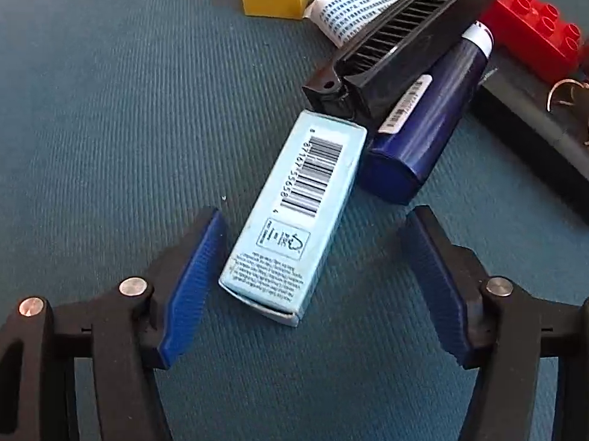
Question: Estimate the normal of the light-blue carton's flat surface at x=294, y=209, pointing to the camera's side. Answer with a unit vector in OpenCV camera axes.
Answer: x=-0.06, y=-0.30, z=-0.95

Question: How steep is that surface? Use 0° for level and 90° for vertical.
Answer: 2 deg

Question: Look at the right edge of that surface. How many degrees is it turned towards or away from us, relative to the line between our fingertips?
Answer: towards by 2 deg

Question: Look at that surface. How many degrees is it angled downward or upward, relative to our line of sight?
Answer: up by 19 deg

